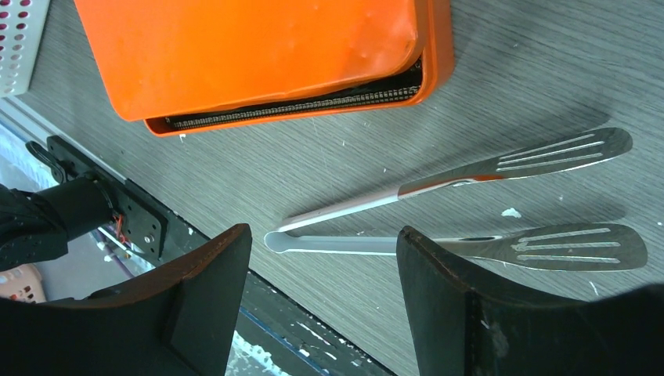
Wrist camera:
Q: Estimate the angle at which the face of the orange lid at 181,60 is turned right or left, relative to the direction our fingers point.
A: left by 28°
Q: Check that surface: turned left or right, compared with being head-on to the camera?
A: left
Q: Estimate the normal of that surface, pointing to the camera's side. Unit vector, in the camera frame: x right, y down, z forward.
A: x=-0.41, y=0.35, z=-0.84
